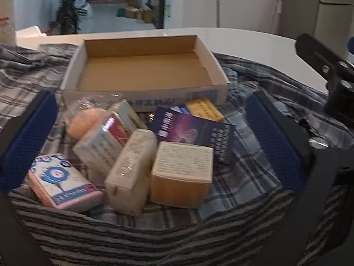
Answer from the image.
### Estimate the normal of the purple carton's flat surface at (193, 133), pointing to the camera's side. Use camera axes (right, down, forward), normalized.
x=0.13, y=-0.36, z=-0.92

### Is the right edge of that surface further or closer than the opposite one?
further

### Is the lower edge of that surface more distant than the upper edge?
no

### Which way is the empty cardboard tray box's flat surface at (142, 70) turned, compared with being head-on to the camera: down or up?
up

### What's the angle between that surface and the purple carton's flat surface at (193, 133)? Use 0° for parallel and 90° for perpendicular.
23°

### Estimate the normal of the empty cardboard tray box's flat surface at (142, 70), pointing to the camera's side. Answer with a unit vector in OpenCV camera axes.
x=0.04, y=-0.69, z=-0.72

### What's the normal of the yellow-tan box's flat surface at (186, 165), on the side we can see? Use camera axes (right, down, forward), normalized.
x=0.06, y=-0.72, z=-0.70

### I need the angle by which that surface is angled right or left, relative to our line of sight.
7° right

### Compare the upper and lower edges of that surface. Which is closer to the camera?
lower

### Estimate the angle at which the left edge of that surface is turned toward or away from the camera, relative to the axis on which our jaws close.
0°

